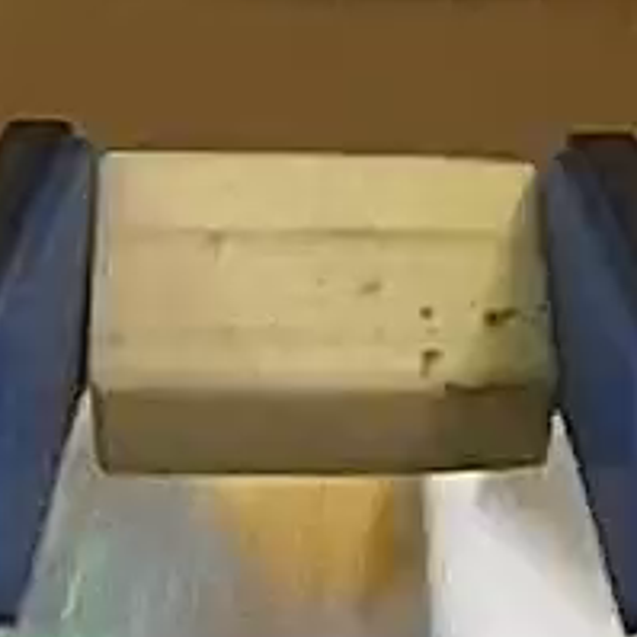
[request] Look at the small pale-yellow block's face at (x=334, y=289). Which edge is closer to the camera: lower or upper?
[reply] lower
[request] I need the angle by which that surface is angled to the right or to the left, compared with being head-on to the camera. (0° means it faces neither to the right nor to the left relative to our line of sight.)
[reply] 4° right
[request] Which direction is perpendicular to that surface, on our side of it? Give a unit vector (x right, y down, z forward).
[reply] [0.06, -0.61, -0.79]
